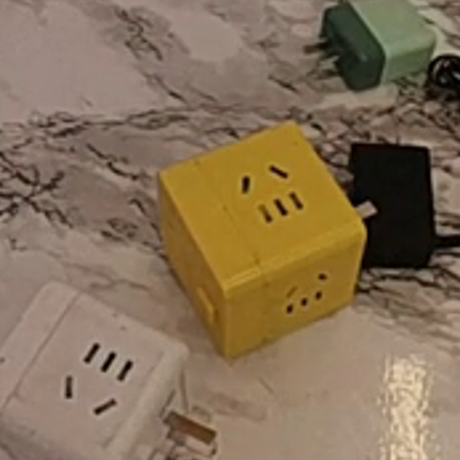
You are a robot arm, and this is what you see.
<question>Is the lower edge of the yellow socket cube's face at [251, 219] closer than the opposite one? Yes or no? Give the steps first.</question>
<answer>Normal (right, down, forward): (0.01, -0.50, -0.86)
Result: yes</answer>
